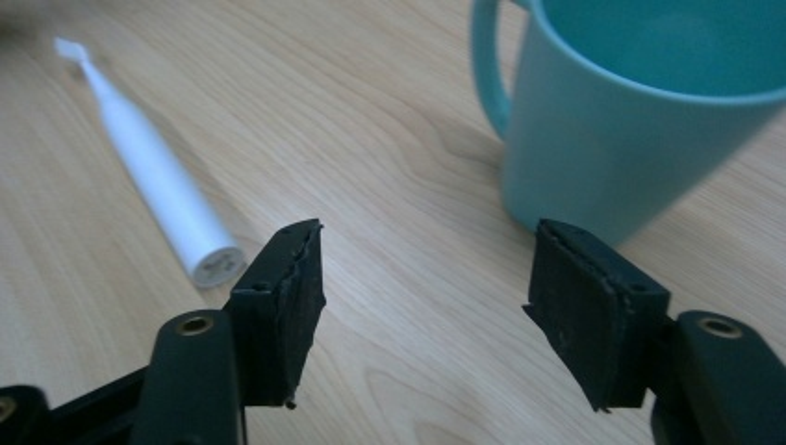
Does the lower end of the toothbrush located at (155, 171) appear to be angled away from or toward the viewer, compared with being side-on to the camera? Toward
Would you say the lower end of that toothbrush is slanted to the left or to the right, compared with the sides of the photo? Right
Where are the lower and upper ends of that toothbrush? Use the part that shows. (224, 281) and (68, 34)
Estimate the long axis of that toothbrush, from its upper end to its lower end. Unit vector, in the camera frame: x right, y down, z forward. (0.63, 0.61, -0.47)
